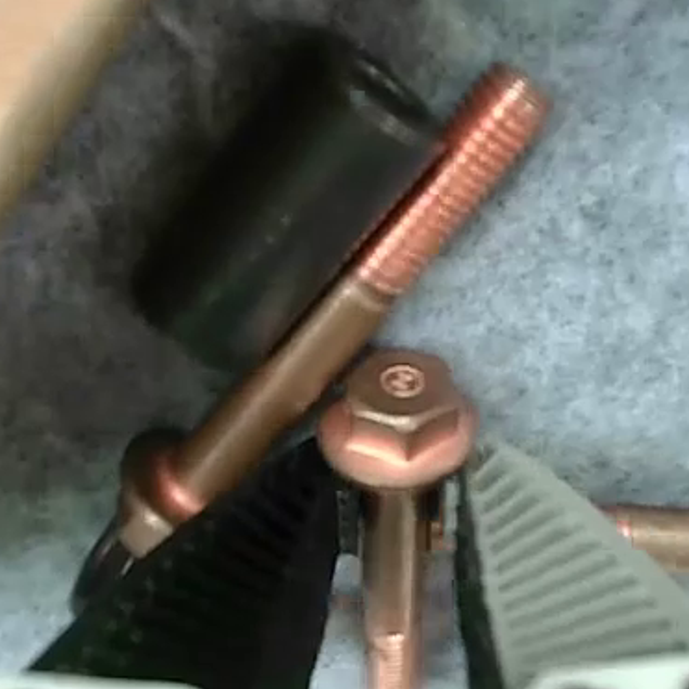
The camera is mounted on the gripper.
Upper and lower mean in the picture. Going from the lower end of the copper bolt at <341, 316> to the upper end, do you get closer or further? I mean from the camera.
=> closer
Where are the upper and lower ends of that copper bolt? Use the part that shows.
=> <540, 89> and <131, 552>
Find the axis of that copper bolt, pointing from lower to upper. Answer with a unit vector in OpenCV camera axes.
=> (0.62, -0.69, -0.39)
